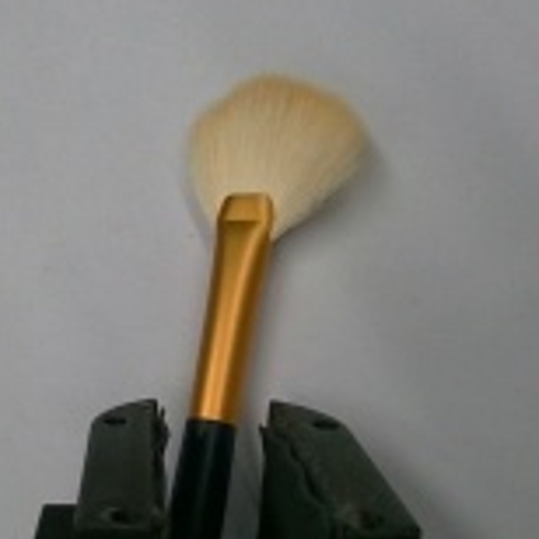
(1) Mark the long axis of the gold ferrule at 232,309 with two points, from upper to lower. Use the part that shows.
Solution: 254,193 and 211,420
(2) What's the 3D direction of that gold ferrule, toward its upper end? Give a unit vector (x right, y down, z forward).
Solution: [0.15, -0.92, 0.35]
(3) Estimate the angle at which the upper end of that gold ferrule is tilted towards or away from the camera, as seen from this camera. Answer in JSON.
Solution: {"direction": "away", "degrees": 18}
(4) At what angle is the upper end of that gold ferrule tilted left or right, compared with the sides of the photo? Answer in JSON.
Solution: {"direction": "right", "degrees": 11}
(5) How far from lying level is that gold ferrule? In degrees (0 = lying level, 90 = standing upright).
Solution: 1°
